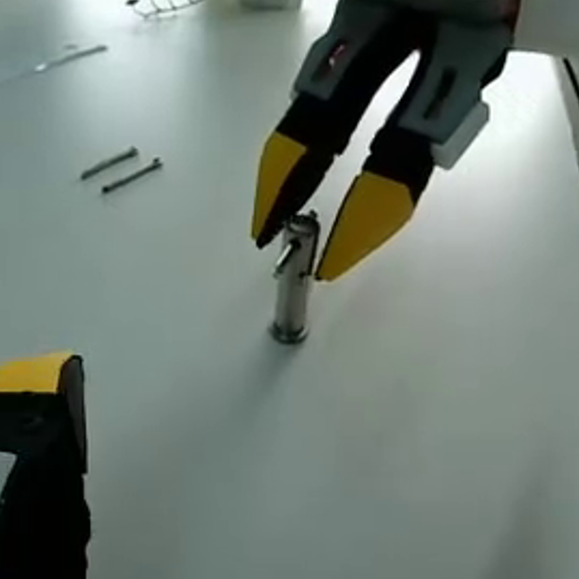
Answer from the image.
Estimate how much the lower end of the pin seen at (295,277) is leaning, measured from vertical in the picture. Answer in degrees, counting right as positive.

-8

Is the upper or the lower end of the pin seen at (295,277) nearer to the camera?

upper

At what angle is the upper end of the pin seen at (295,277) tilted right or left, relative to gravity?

0 degrees

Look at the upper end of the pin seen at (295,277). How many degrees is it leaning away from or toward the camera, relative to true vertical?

away by 5 degrees

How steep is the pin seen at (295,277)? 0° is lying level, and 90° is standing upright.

85 degrees

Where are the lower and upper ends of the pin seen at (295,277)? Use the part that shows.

(286,344) and (305,210)

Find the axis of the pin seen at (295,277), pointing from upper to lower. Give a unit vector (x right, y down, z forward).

(-0.10, 0.75, 0.66)

